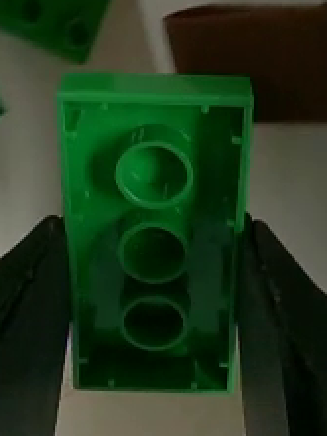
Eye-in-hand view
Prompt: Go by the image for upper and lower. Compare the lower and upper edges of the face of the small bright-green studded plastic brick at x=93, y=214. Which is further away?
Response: lower

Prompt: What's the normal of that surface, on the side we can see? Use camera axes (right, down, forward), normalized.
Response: [-0.01, 0.46, -0.89]

